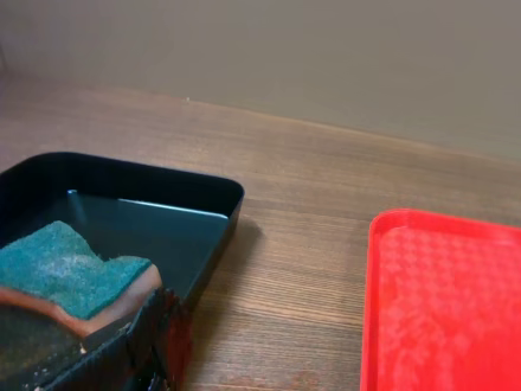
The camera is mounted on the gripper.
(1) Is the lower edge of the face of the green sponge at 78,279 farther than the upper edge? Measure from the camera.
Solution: no
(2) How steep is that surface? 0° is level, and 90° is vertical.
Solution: 8°
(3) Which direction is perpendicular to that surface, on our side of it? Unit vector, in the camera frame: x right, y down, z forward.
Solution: x=-0.05, y=-0.76, z=-0.65
